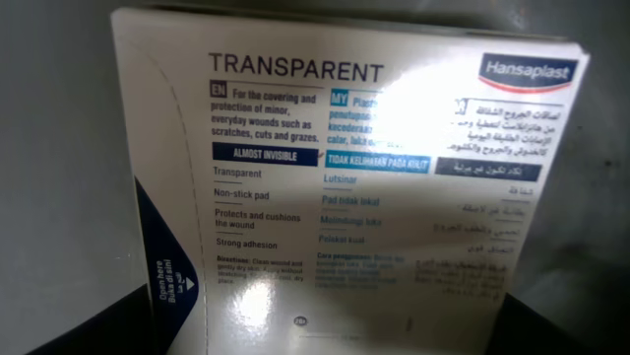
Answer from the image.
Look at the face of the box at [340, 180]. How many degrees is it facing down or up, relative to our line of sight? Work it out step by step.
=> Normal (right, down, forward): [-0.01, 0.32, -0.95]
Result: down by 19°
